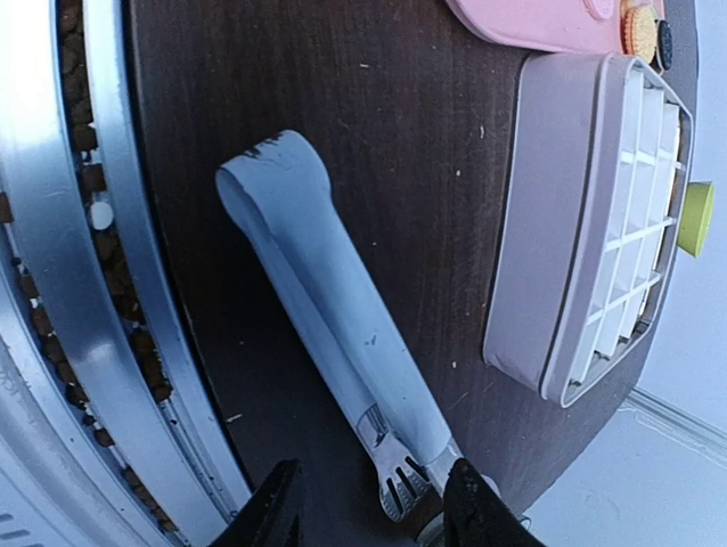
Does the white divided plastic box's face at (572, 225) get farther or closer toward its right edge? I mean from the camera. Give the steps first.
Normal (right, down, forward): [-0.83, 0.15, -0.54]
Result: closer

